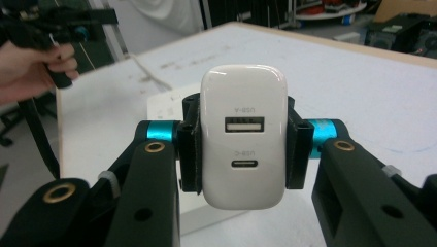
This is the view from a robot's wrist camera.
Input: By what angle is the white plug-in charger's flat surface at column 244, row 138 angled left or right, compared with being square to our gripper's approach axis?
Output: 3 degrees left.
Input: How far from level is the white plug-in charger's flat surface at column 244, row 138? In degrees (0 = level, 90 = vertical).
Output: 59 degrees.
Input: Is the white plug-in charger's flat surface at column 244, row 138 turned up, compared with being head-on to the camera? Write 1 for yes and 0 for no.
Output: 0
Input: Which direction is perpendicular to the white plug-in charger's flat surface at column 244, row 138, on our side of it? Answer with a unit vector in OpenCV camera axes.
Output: [-0.04, 0.10, -0.99]
